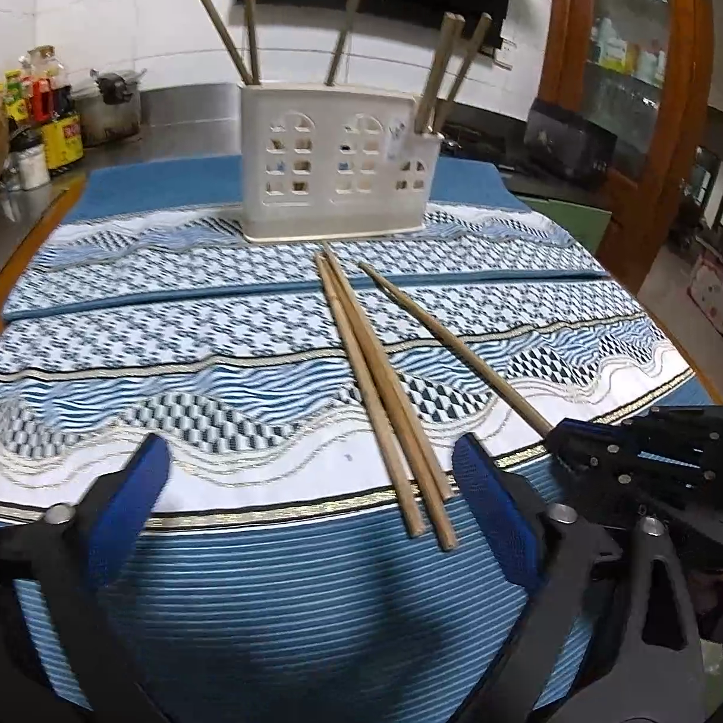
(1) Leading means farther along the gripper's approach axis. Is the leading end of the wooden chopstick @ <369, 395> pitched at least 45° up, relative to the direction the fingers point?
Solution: no
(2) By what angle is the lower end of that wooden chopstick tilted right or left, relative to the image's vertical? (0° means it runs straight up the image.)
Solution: 20° right
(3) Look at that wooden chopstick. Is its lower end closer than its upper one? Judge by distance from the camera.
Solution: yes
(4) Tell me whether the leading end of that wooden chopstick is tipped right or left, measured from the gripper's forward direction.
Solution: left
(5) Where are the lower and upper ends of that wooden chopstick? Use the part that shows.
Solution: <418, 536> and <315, 254>
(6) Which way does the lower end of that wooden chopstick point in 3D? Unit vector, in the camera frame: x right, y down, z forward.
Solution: (0.29, 0.74, -0.61)
